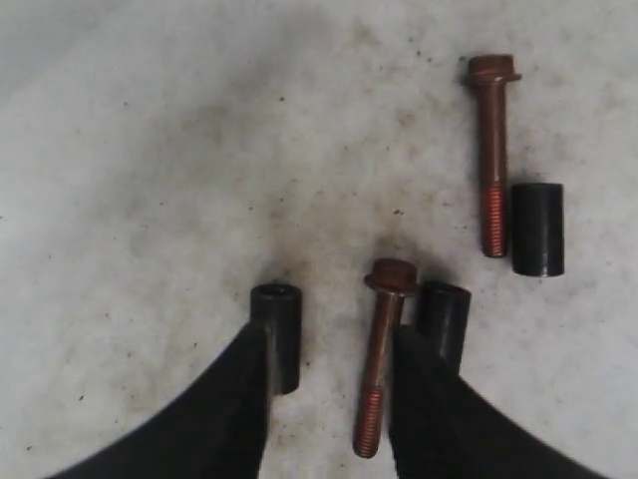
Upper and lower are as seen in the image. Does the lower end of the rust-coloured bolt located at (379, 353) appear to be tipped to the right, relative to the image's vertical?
No
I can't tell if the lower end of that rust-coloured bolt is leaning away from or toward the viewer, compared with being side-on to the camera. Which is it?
Away
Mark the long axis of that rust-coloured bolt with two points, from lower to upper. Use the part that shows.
(360, 457) and (397, 259)
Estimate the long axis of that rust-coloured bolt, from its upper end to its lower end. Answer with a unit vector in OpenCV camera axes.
(-0.15, 0.96, 0.25)
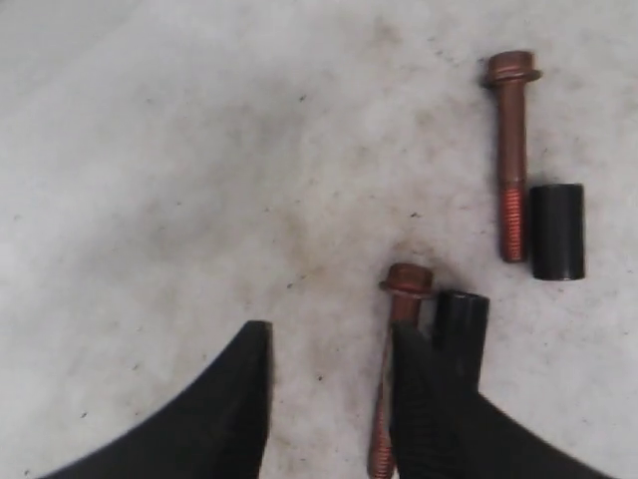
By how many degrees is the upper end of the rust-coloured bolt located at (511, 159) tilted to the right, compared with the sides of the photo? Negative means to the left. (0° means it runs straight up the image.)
-1
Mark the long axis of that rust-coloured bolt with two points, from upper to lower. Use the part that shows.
(509, 51) and (514, 261)
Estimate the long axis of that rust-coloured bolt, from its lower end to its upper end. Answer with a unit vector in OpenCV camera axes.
(-0.07, -0.99, -0.15)
